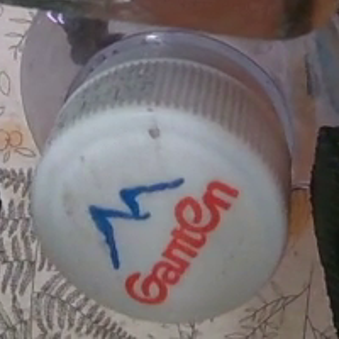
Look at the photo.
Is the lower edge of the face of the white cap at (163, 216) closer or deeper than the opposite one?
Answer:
deeper
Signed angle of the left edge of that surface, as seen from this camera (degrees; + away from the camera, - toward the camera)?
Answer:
6
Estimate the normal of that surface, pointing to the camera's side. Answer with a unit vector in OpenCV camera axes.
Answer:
[-0.07, 0.63, -0.78]
